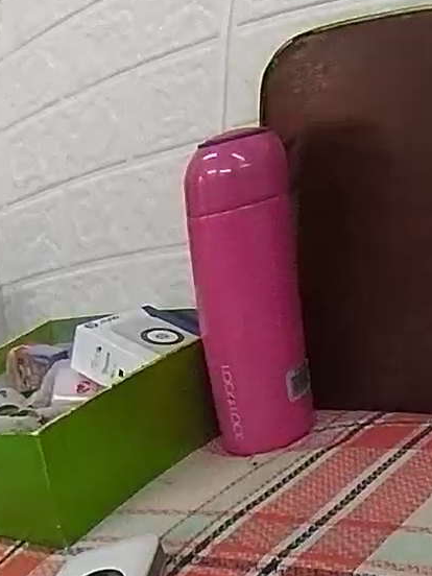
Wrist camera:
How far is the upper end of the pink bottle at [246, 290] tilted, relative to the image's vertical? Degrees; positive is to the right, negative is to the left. -6
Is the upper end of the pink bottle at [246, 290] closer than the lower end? yes
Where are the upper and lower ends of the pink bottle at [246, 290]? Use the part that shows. [236, 130] and [272, 450]
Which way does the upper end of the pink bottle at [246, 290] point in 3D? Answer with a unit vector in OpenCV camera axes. (-0.20, -0.96, -0.18)
